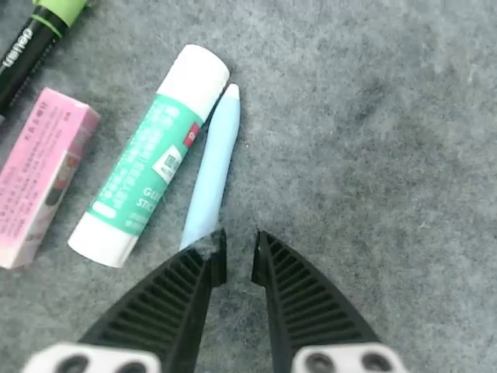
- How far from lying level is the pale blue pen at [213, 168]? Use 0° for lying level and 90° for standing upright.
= 1°.
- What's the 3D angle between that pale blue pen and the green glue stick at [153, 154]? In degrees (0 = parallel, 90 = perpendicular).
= 14°.
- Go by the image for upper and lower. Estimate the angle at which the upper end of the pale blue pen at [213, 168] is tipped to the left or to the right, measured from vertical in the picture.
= Right by 14°.
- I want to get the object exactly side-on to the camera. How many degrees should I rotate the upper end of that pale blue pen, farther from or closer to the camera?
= Turn it closer to the camera by 7°.
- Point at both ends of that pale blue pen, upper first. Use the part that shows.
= [234, 84] and [192, 252]
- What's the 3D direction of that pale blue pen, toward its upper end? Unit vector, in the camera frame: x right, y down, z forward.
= (0.23, -0.97, 0.09)
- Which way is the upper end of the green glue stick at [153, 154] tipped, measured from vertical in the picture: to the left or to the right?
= Right.
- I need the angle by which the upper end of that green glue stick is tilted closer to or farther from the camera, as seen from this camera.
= Farther by 6°.
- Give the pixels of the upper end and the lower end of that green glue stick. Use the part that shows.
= [210, 52] and [92, 260]
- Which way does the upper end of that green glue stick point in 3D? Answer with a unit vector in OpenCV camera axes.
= (0.45, -0.88, 0.14)
